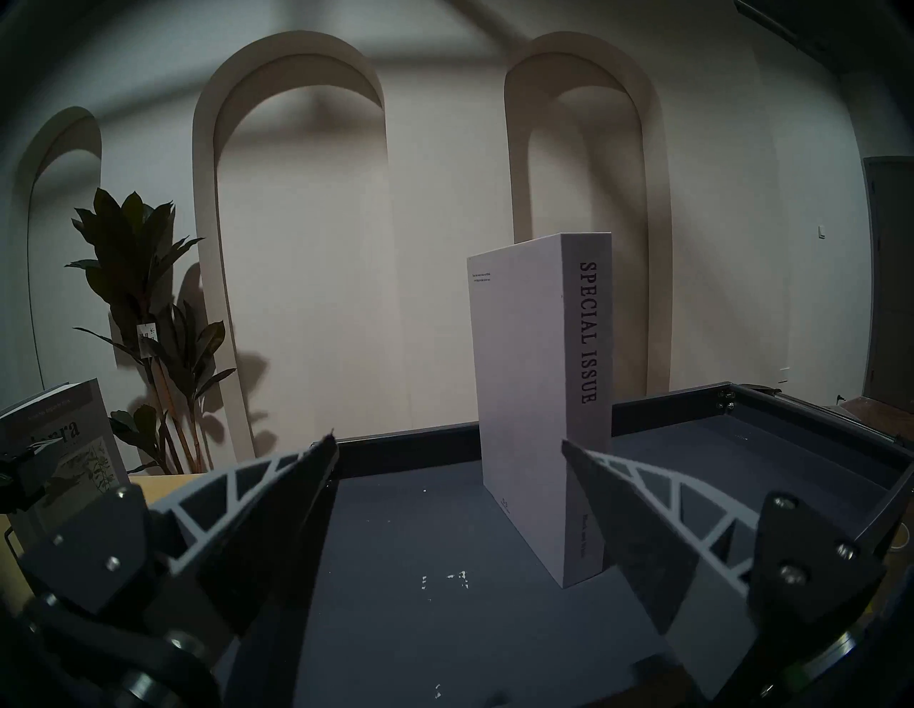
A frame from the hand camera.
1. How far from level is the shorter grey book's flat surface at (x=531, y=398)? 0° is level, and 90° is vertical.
88 degrees
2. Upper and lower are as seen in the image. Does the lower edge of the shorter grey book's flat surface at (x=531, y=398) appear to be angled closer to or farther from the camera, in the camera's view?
farther from the camera
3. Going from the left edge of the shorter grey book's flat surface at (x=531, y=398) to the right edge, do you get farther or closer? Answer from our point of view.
closer
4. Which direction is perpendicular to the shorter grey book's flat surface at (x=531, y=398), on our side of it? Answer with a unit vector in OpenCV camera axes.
[-0.94, 0.16, -0.29]
